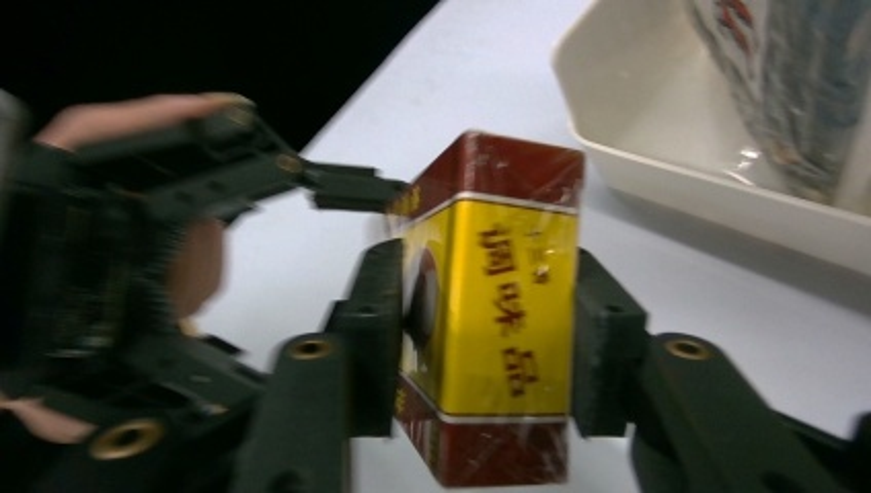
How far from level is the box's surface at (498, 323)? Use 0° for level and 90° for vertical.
56°.
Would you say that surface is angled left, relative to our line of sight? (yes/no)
No.
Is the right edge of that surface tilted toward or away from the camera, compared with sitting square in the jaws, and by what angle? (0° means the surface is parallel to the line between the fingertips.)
Away from the camera by 11°.
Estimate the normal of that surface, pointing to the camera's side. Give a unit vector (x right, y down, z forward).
[0.20, 0.01, -0.98]
